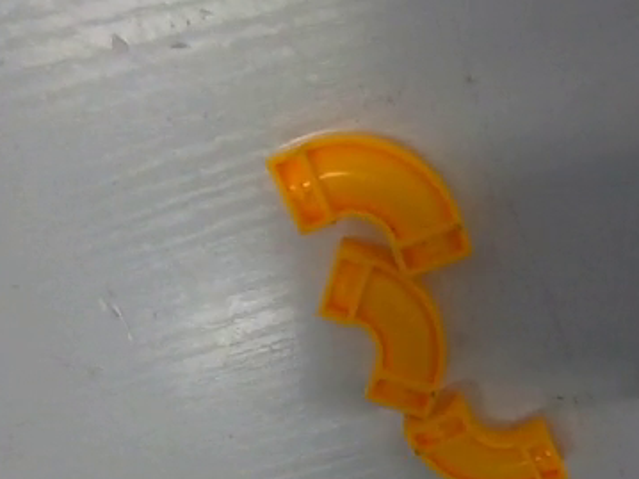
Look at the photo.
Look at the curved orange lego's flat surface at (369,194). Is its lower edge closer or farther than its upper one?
farther
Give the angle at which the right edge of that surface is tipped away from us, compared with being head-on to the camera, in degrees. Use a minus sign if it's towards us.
-2
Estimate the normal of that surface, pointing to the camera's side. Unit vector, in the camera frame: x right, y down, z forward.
x=-0.10, y=0.26, z=-0.96
